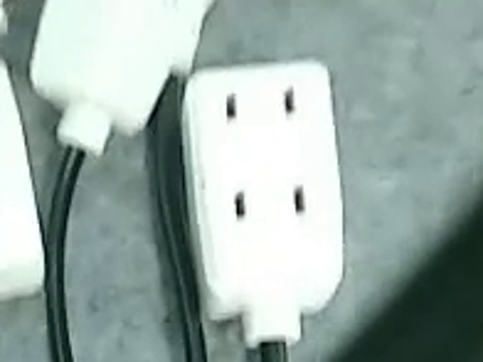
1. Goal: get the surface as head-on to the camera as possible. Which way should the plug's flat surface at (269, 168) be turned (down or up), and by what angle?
Turn it down by 24°.
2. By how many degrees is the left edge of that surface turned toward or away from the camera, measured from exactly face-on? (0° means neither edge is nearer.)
Toward by 9°.
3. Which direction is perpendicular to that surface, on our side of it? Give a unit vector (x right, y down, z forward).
x=0.12, y=-0.39, z=-0.91
